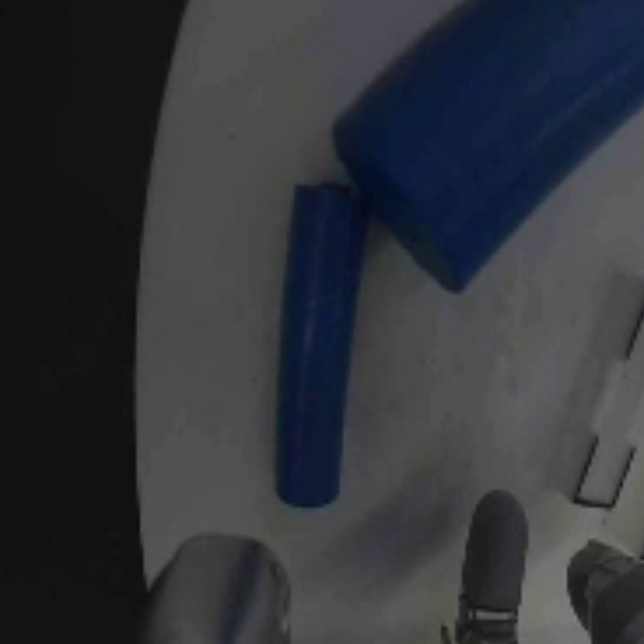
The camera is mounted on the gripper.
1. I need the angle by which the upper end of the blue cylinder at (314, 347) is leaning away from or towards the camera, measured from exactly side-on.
13° towards
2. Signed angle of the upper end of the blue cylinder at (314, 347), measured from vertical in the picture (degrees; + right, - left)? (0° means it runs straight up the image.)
5
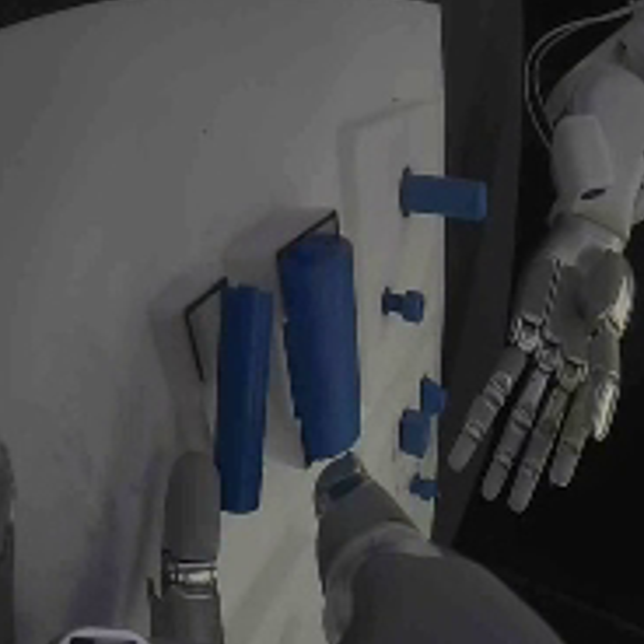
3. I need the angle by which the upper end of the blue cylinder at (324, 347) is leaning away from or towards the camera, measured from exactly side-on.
24° towards
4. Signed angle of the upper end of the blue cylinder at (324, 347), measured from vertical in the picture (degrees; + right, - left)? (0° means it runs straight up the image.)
-5
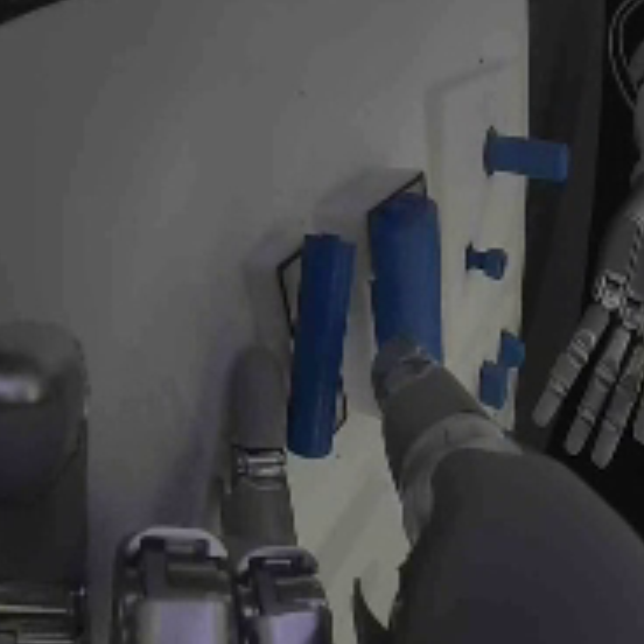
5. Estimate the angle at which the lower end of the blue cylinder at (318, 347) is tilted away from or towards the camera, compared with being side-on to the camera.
16° away
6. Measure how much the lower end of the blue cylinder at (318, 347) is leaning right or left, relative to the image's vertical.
6° left
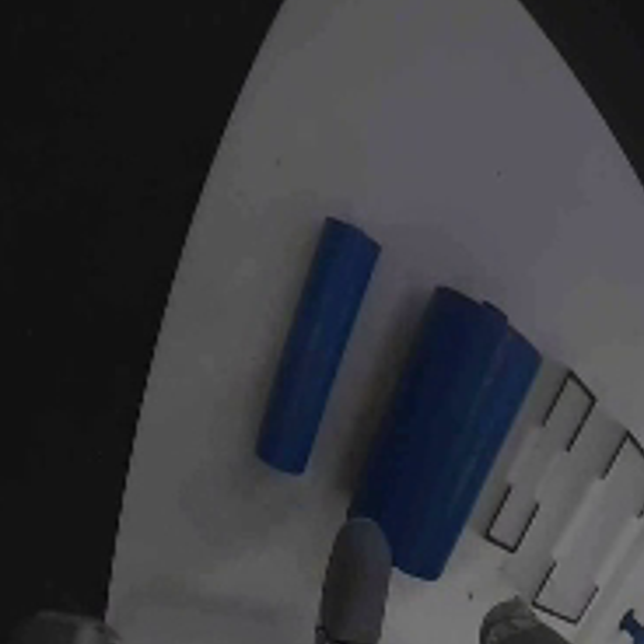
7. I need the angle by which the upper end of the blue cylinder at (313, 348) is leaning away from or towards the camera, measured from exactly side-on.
7° towards
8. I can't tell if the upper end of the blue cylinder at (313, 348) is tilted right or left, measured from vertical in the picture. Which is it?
right
